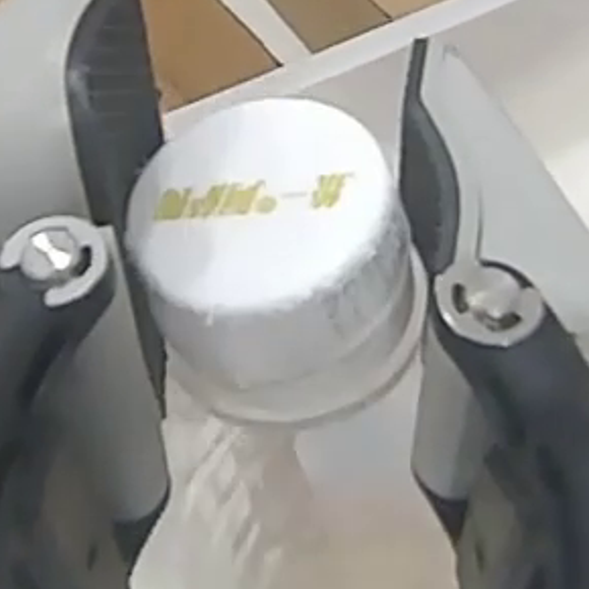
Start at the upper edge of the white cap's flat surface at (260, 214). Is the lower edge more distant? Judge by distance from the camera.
No

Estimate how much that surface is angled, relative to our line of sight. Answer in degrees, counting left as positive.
11

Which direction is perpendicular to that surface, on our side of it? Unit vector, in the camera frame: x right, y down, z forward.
(-0.13, -0.49, -0.86)

